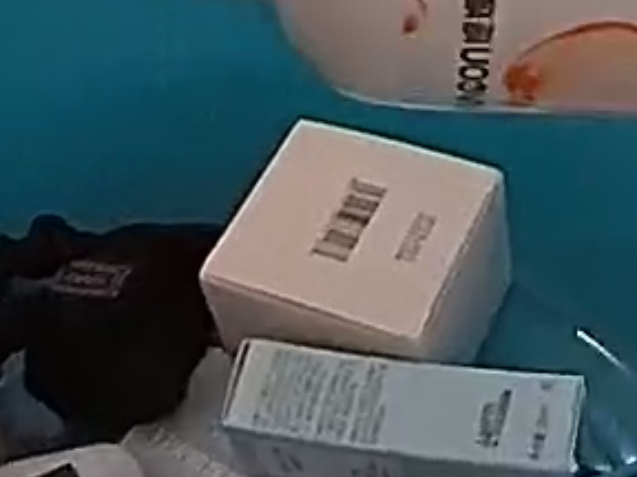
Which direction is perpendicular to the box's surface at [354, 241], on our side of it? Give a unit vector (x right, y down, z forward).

x=-0.14, y=-0.53, z=-0.83

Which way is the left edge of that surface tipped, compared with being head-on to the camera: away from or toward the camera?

away from the camera

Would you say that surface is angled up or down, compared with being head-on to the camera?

up

